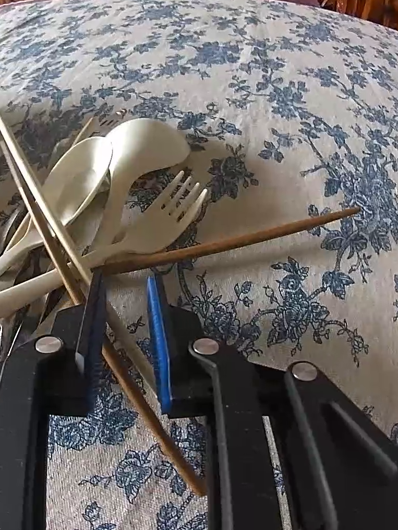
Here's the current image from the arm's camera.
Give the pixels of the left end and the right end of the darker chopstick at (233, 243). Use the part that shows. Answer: (102, 270) and (360, 209)
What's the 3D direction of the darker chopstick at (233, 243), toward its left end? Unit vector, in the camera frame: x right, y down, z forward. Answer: (-0.96, 0.21, -0.19)
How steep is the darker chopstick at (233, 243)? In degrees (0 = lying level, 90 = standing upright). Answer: 1 degree
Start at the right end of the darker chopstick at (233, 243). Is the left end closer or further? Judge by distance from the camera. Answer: closer
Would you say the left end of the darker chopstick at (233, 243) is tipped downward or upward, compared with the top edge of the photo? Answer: downward
